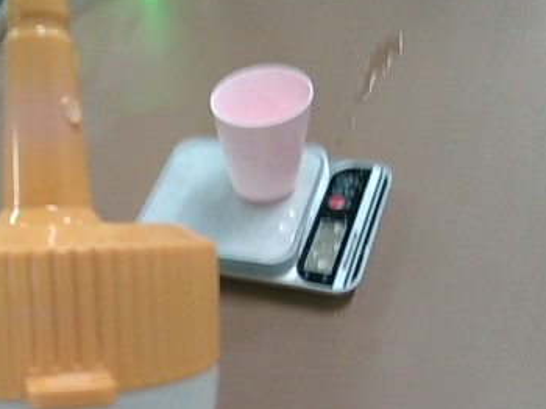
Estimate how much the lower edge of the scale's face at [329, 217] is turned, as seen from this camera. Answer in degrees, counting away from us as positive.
-44
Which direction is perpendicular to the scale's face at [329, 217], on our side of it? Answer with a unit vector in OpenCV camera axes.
x=0.03, y=-0.71, z=-0.70
